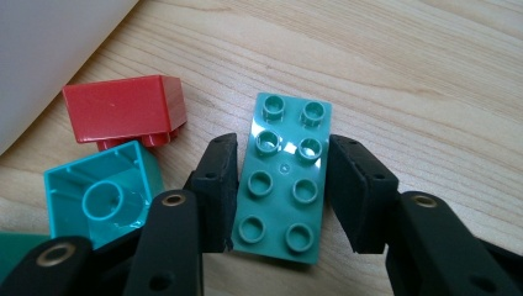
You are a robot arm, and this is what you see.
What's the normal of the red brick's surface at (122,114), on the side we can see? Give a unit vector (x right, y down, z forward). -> [0.09, 0.22, -0.97]
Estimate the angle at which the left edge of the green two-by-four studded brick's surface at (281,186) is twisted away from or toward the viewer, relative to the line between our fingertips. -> 0°
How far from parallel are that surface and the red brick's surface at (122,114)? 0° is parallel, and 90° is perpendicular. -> 32°
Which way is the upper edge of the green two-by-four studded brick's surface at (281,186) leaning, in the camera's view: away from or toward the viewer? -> away
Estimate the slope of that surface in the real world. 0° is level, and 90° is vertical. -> 0°
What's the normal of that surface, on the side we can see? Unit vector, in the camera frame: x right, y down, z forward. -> [0.02, -0.34, -0.94]
